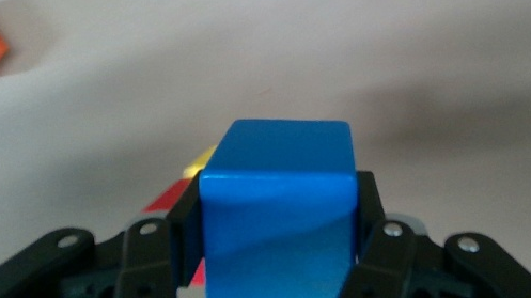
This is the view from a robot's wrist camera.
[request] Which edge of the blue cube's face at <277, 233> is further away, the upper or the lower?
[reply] lower
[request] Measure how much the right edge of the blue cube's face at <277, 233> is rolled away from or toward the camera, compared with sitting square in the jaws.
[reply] toward by 1 degree
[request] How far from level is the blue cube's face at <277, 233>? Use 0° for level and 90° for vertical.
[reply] 11 degrees
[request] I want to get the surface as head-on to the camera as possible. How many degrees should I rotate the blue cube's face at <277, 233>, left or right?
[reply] turn it right by 6 degrees
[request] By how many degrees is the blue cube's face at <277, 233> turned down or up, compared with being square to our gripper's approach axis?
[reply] down by 2 degrees
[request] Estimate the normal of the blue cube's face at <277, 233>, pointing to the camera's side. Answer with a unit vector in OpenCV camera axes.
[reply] x=-0.12, y=0.39, z=-0.91
